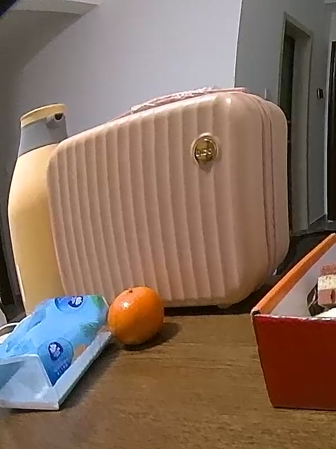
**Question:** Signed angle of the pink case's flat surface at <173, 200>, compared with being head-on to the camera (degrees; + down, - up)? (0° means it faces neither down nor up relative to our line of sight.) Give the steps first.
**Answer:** Normal (right, down, forward): x=-0.52, y=0.20, z=-0.83
Result: 10

